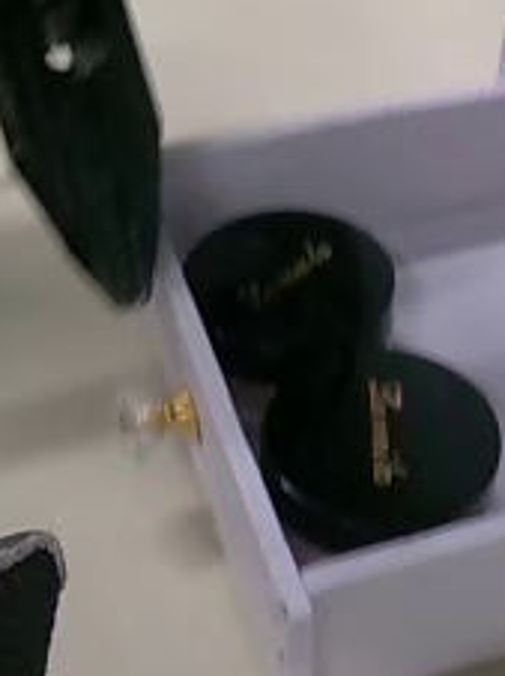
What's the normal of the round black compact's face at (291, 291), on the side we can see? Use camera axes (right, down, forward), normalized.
[-0.03, -0.64, -0.77]

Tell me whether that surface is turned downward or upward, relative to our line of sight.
Upward.

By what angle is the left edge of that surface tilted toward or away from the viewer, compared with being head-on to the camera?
0 degrees.

